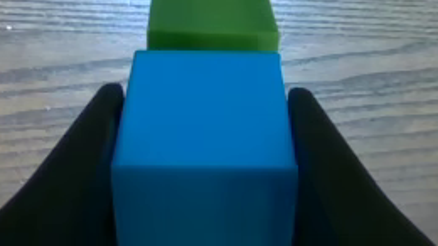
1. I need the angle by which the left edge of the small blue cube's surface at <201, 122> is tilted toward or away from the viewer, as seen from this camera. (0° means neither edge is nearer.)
1 degree toward
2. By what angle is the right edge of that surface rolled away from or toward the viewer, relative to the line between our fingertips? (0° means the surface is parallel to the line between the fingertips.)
1 degree toward
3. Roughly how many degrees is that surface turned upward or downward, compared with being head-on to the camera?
45 degrees up
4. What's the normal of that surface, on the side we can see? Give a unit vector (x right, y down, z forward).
x=0.02, y=-0.71, z=-0.71
